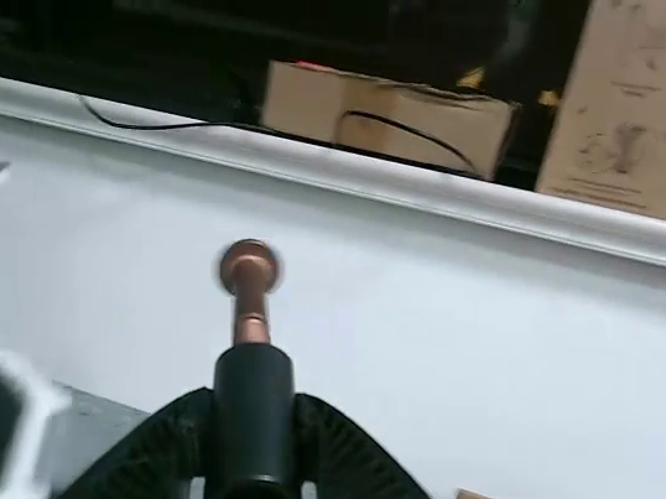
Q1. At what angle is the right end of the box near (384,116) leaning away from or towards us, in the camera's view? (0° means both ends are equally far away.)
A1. towards us by 6°

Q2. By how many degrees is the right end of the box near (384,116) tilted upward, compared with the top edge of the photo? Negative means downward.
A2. -13

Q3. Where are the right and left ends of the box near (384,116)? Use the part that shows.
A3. (507,144) and (266,89)

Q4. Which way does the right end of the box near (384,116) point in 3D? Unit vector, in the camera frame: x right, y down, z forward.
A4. x=0.95, y=0.27, z=-0.13

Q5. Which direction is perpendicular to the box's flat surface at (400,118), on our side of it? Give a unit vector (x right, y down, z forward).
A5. x=-0.15, y=0.03, z=-0.99

